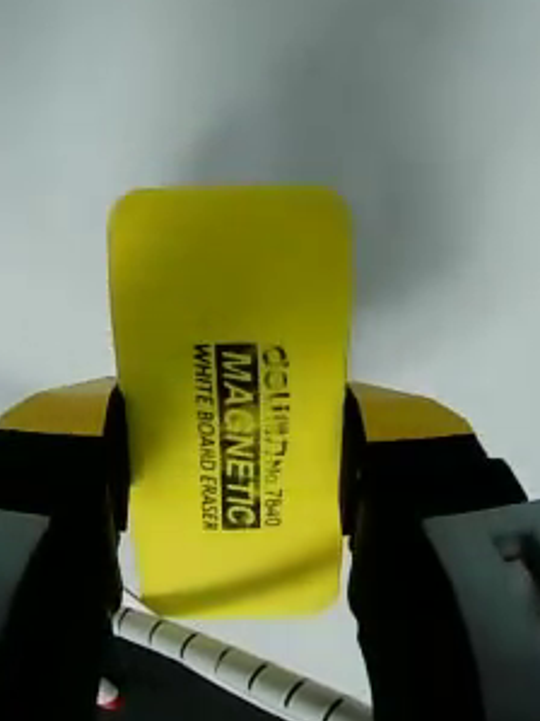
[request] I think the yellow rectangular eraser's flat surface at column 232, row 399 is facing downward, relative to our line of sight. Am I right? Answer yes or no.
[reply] yes
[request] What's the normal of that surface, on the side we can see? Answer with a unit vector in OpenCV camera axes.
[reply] x=0.08, y=0.25, z=-0.96
